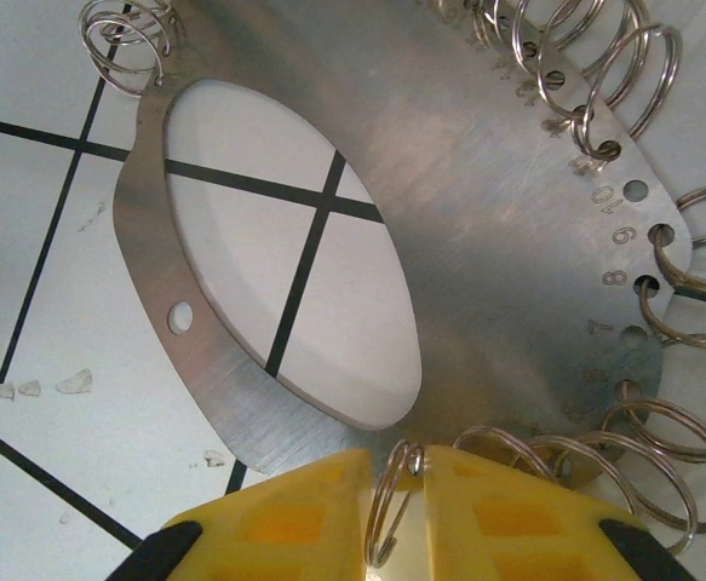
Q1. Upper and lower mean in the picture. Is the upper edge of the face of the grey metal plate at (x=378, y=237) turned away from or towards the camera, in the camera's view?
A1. away

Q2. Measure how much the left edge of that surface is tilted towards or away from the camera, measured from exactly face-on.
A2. 24° away

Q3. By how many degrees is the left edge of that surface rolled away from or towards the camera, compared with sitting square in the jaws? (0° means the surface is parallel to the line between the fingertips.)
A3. 21° away

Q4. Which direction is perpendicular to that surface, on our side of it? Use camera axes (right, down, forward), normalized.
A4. [-0.44, -0.15, -0.88]

